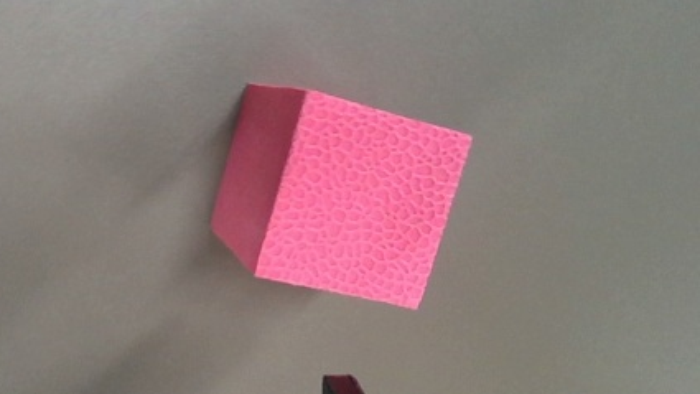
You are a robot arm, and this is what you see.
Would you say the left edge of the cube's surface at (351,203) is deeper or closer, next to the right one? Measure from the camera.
closer

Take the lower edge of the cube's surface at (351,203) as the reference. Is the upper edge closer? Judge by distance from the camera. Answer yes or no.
yes

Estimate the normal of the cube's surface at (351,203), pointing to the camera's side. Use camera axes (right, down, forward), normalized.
x=0.42, y=0.21, z=-0.88

